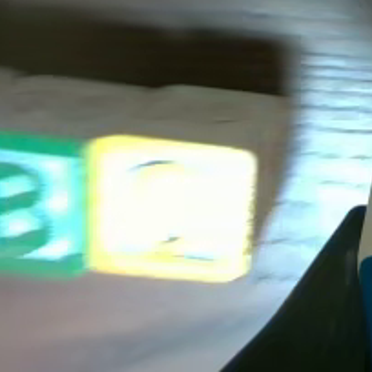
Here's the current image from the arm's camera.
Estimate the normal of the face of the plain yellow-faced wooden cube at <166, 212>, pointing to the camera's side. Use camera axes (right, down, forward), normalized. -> [-0.35, 0.46, -0.82]
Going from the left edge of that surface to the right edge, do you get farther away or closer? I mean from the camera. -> Closer
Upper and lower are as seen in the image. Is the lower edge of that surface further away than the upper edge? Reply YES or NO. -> YES
